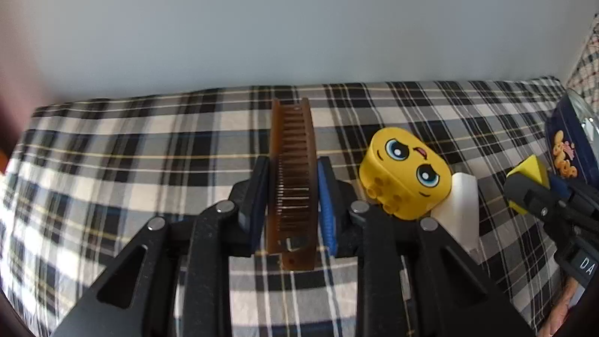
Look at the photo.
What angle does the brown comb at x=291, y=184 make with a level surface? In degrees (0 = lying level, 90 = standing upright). 8°
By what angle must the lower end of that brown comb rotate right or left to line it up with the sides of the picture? turn it right by 2°
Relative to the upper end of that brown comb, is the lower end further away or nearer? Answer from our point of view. nearer
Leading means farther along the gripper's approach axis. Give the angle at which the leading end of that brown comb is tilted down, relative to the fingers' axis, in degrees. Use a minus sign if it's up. -37
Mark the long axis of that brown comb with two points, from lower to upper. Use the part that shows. x=289, y=270 and x=294, y=98
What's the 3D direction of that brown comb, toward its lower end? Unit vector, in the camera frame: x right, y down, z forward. x=-0.01, y=0.93, z=-0.38
